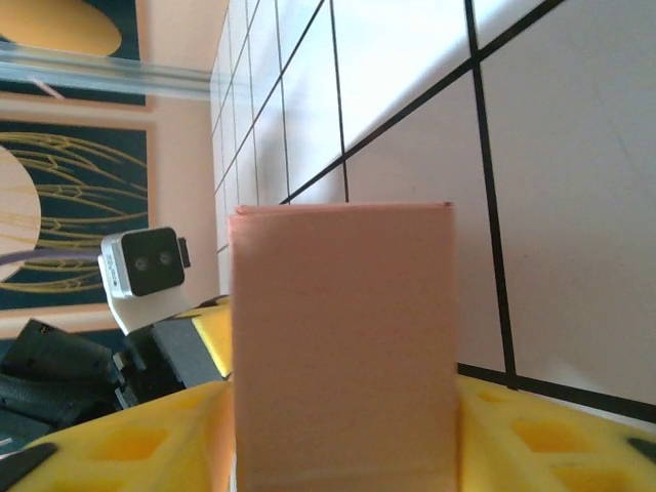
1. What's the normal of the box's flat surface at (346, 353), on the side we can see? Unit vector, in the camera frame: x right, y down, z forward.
[0.02, 0.01, -1.00]
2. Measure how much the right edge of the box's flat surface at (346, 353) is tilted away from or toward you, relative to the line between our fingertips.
2° away
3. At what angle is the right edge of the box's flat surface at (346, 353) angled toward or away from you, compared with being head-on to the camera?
4° away
